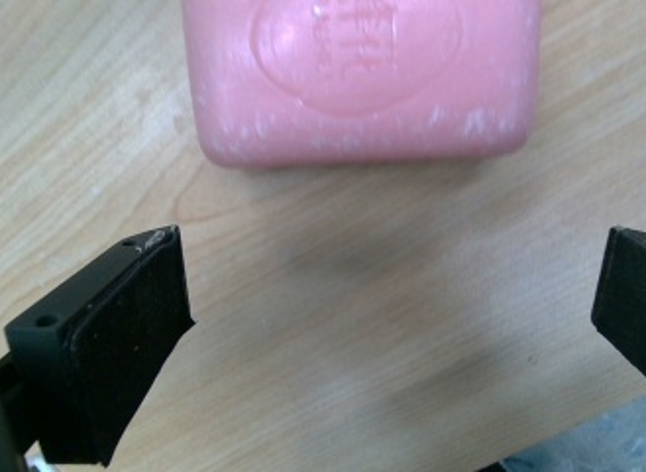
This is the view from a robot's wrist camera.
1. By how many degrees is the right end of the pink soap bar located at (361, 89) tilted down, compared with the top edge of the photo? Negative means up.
-3
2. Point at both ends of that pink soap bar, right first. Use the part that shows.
(537, 81) and (193, 99)
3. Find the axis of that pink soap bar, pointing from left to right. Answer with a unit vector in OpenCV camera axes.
[0.99, -0.03, -0.13]
